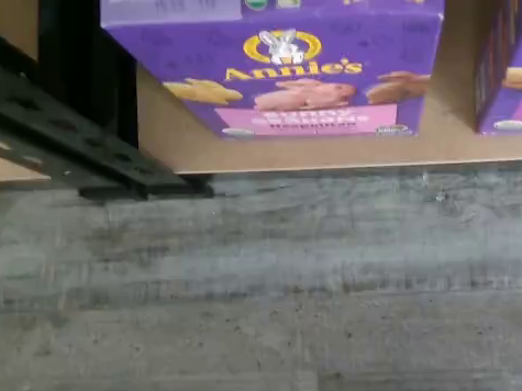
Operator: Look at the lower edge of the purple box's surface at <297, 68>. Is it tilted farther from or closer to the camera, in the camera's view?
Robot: farther
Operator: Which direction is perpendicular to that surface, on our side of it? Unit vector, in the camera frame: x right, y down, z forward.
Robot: [0.01, 0.99, -0.17]
